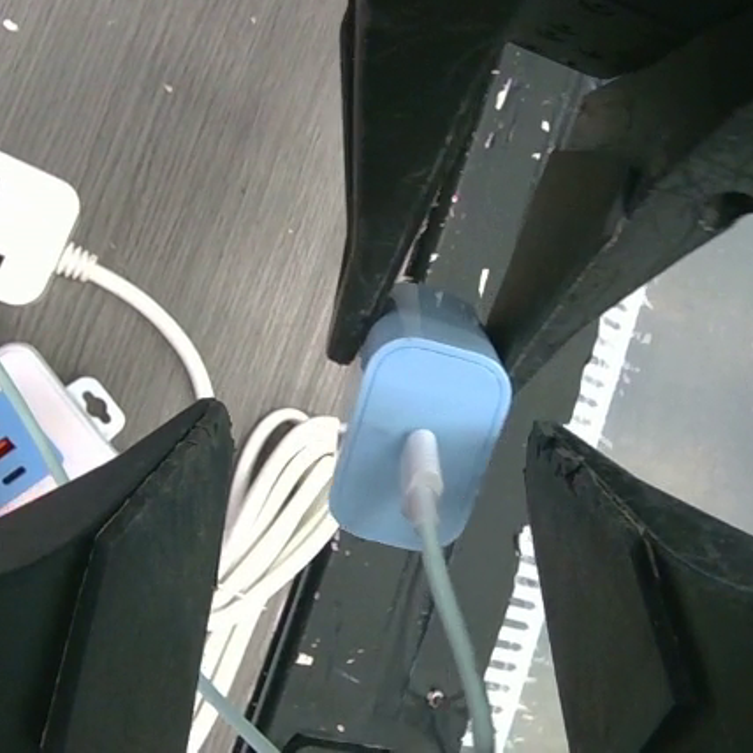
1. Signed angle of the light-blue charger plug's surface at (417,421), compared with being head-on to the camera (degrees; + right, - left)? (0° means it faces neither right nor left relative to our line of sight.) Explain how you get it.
Normal (right, down, forward): (0.03, 0.28, -0.96)
Result: 5
